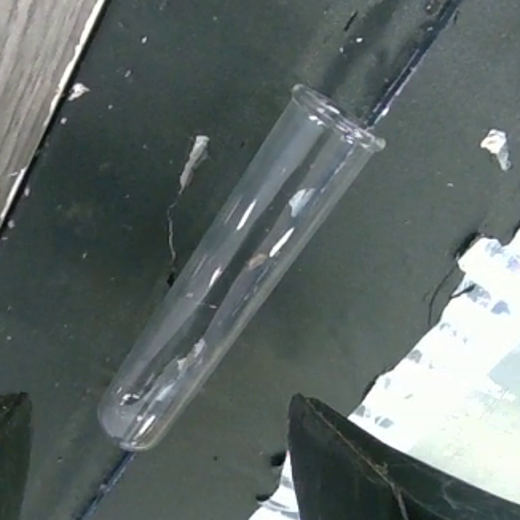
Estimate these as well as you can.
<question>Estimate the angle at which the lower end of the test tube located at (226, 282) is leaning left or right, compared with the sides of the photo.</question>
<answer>35° left</answer>
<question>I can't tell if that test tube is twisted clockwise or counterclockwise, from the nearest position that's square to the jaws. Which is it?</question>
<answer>clockwise</answer>
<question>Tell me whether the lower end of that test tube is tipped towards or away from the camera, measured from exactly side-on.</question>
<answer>away from the camera</answer>
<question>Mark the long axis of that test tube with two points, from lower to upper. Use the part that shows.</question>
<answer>(115, 442) and (344, 110)</answer>
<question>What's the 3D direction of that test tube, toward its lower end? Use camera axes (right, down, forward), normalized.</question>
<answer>x=-0.55, y=0.78, z=0.31</answer>
